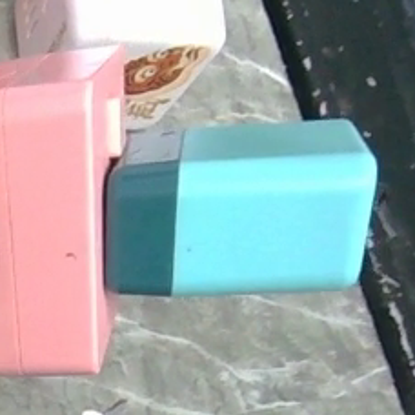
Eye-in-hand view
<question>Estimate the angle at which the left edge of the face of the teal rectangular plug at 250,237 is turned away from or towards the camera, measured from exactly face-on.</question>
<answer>8 deg towards the camera.</answer>
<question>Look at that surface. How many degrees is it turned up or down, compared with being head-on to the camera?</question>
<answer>13 deg down.</answer>
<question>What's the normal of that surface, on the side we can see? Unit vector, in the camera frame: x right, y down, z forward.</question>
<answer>x=0.09, y=0.19, z=-0.98</answer>
